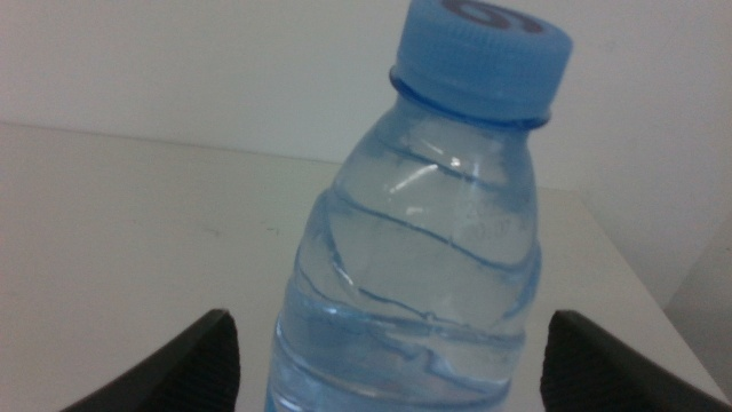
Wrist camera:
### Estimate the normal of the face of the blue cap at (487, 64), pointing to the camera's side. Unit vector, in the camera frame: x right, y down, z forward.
(0.08, 0.56, -0.82)

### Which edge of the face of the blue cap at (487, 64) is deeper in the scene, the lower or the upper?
the lower edge

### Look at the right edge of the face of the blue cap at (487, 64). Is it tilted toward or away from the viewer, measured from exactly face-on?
away from the viewer

